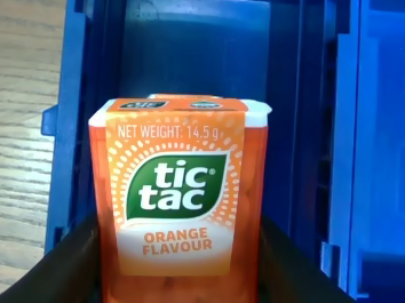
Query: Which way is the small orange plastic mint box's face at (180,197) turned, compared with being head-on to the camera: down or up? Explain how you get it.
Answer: Normal (right, down, forward): x=0.06, y=0.27, z=-0.96
Result: Down
